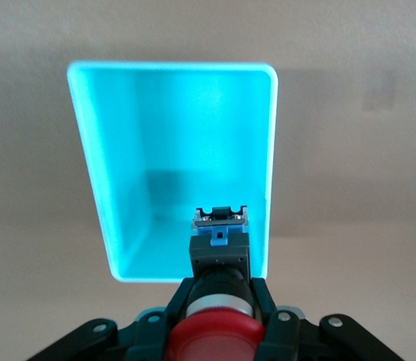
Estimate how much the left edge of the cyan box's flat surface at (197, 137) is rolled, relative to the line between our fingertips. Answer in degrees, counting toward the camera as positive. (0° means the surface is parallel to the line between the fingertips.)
0
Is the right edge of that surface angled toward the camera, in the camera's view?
Yes
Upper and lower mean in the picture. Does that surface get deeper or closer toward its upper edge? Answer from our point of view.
Closer
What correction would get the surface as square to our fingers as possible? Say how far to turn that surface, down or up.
Turn it up by 19°
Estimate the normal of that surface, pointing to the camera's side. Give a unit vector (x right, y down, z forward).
[-0.11, 0.40, -0.91]
